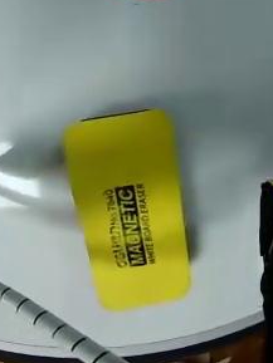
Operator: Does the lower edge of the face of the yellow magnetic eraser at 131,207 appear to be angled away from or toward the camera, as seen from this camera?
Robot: away
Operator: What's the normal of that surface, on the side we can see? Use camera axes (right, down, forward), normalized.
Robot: (0.07, 0.29, -0.95)
